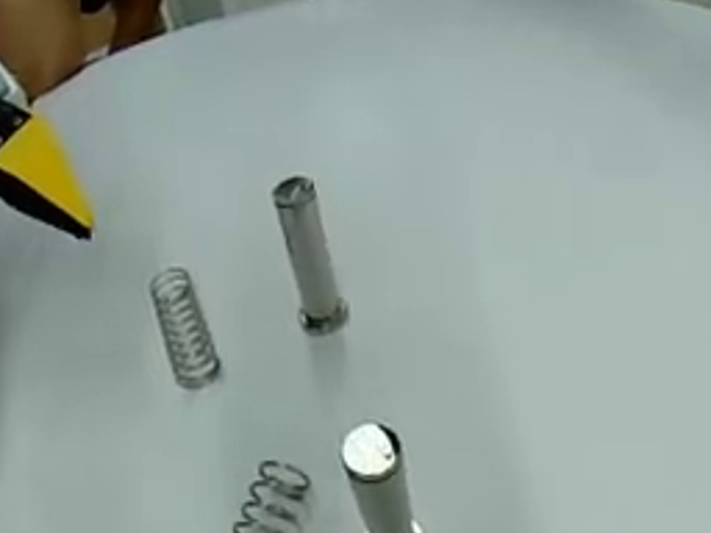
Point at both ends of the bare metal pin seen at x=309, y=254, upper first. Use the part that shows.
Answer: x=290, y=177 and x=328, y=332
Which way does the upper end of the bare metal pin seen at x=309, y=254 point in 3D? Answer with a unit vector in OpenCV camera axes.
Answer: (-0.12, -0.71, -0.70)
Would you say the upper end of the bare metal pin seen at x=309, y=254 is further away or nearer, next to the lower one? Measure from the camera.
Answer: Nearer.
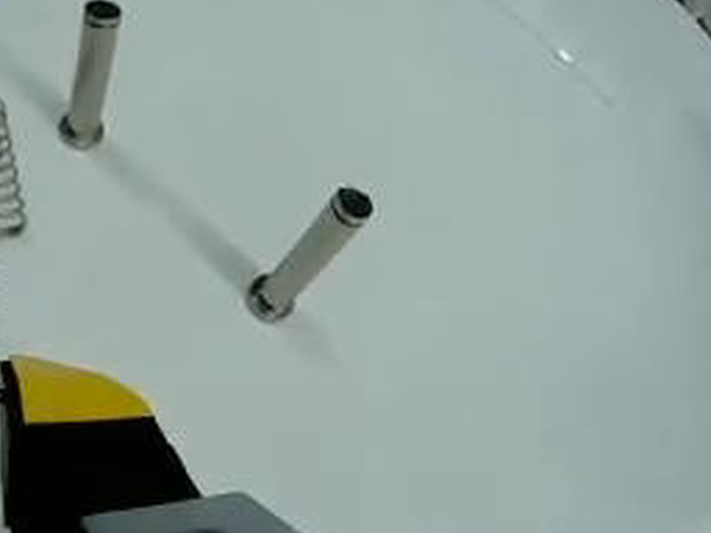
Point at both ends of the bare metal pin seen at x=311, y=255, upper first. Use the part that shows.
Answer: x=363, y=191 and x=254, y=315
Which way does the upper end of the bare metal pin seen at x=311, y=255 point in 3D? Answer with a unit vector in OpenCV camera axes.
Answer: (0.51, -0.47, -0.72)
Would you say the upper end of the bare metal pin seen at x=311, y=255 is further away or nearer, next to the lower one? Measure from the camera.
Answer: Nearer.
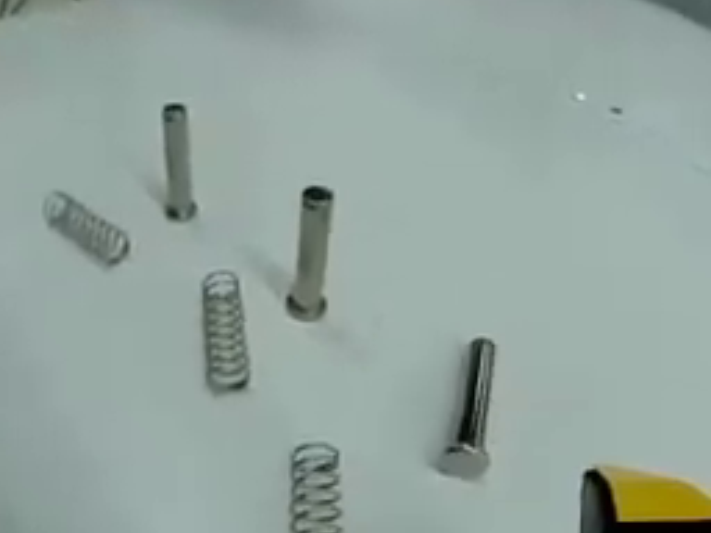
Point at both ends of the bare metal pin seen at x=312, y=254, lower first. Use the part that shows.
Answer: x=305, y=321 and x=319, y=186
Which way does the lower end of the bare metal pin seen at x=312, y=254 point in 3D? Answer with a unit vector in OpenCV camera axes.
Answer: (-0.13, 0.73, 0.67)
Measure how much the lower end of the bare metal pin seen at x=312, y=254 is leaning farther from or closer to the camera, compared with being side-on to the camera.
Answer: Farther by 42°.
